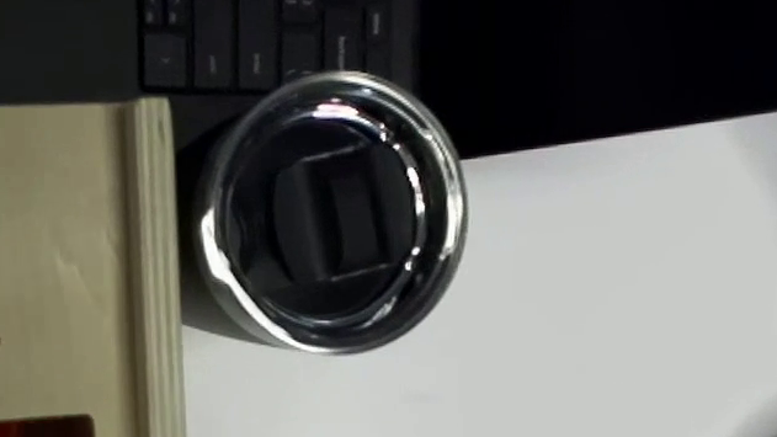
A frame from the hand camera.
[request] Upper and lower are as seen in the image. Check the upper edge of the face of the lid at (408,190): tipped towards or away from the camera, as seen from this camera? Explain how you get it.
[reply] Normal (right, down, forward): (0.53, -0.13, -0.84)
Result: away
